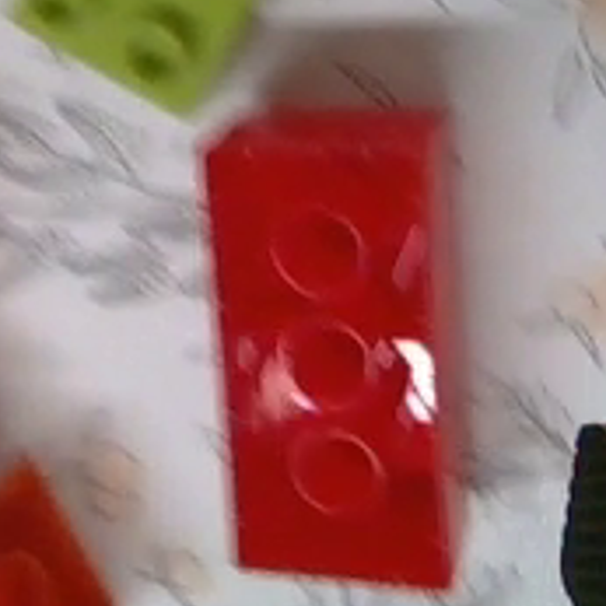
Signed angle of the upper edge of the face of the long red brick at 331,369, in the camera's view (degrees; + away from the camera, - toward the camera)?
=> -25
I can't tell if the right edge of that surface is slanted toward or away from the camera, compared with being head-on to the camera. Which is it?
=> toward the camera
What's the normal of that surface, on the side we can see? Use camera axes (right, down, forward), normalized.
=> x=-0.25, y=0.36, z=-0.90
